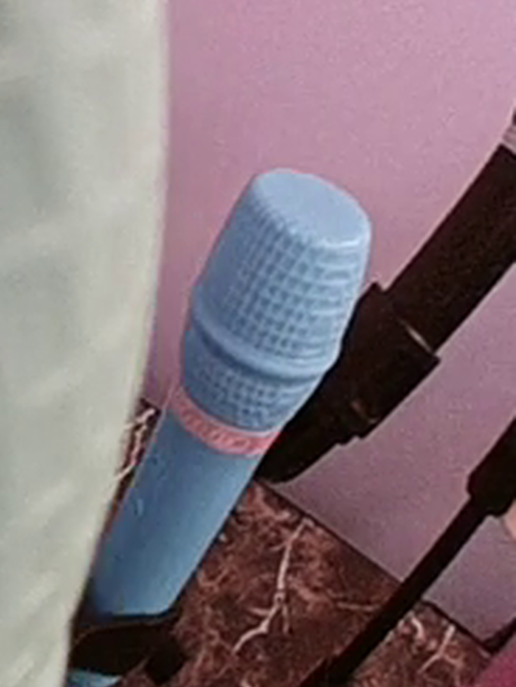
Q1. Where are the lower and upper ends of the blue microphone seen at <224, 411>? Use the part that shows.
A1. <110, 633> and <314, 177>

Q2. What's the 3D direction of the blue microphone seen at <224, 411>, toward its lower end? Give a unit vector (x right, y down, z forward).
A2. [-0.33, 0.74, 0.58]

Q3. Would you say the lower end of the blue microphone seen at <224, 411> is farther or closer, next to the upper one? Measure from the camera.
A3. farther

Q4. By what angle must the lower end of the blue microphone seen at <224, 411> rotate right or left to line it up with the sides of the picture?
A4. turn it right by 24°

